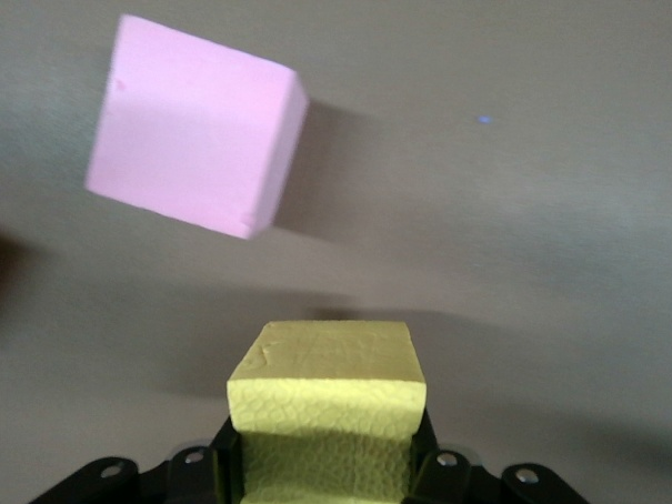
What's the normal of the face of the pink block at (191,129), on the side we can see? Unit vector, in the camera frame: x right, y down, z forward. x=-0.02, y=0.14, z=-0.99
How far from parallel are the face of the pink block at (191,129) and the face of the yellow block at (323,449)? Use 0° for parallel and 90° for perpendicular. 3 degrees
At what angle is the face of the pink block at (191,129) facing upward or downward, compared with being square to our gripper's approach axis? Down by 5 degrees
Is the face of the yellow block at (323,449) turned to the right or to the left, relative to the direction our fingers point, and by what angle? Left by 1 degree
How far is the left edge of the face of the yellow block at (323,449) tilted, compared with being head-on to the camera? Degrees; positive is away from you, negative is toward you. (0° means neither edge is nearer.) 6
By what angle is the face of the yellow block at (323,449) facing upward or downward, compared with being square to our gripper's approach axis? Down by 5 degrees
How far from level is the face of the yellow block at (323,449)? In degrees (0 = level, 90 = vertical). 3 degrees
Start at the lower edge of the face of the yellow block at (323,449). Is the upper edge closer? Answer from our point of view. Yes
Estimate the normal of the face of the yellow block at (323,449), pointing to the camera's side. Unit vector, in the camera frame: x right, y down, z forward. x=-0.06, y=0.14, z=-0.99
